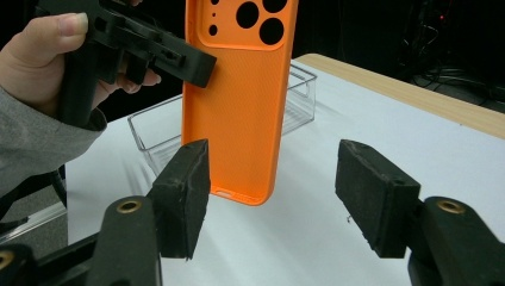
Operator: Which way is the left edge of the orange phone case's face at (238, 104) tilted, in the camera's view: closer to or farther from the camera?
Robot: farther from the camera
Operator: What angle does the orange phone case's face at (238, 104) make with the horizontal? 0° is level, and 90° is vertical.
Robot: 61 deg
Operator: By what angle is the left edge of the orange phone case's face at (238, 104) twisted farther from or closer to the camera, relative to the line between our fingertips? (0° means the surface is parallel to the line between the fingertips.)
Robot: farther from the camera by 26 deg
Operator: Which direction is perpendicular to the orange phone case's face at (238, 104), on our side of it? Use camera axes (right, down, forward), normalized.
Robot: (-0.44, 0.16, -0.88)
